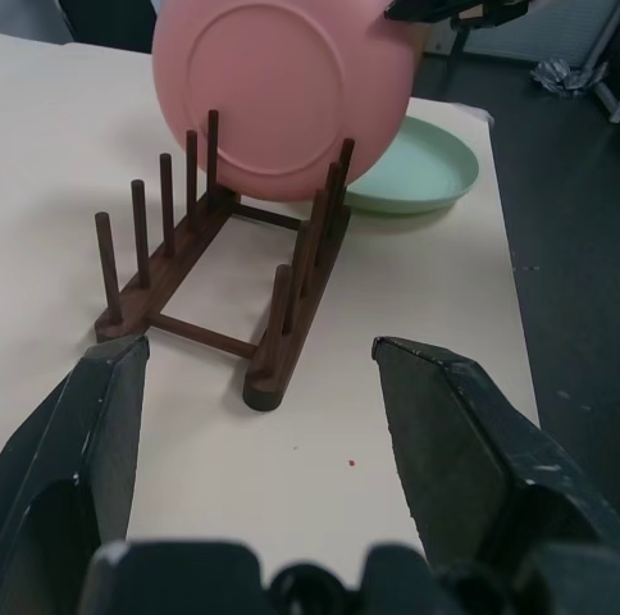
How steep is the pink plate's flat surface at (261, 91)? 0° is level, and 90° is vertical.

89°

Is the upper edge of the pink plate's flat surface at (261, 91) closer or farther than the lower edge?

closer

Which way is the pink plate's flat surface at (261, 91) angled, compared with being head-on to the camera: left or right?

left

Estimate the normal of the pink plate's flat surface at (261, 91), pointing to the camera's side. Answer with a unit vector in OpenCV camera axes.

[-0.21, 0.65, -0.73]

